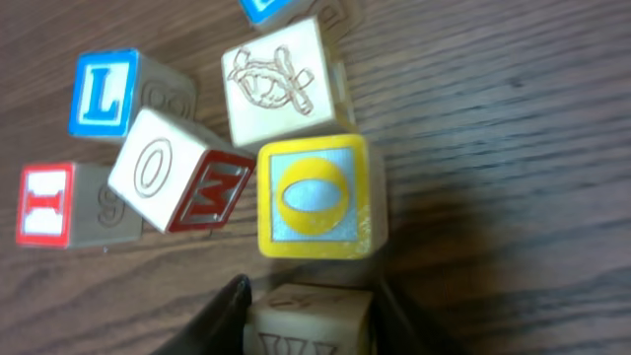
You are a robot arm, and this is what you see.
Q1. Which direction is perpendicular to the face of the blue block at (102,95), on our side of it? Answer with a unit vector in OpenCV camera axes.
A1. [-0.33, -0.09, -0.94]

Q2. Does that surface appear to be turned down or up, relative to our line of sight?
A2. Up

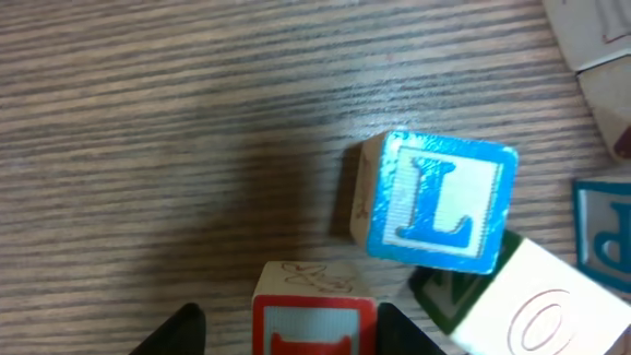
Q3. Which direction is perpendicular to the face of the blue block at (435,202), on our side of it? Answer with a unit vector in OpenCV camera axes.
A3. [0.03, 0.03, -1.00]

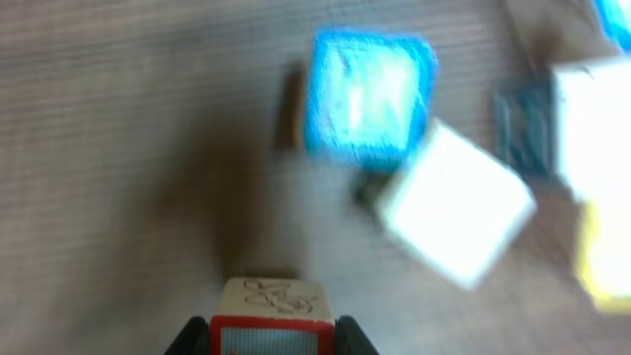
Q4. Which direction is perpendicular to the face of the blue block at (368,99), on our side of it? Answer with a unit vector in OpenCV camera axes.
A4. [0.12, 0.12, -0.99]

